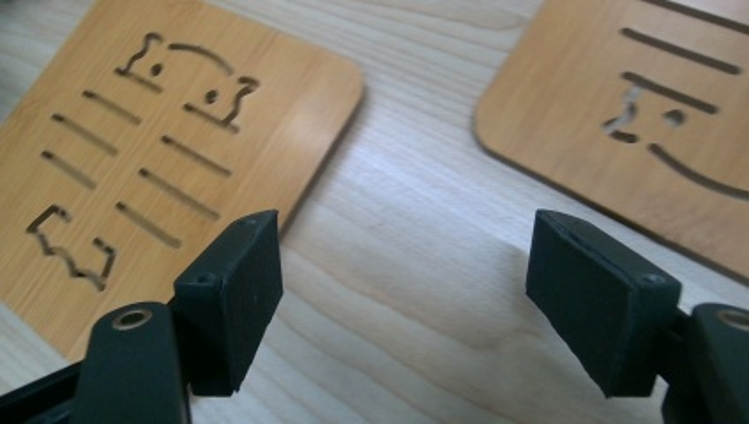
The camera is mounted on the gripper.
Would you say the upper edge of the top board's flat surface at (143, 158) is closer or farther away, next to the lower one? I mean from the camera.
farther away
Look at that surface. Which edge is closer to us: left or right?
the right edge
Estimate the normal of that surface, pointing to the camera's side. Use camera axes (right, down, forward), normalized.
(-0.19, -0.26, -0.95)
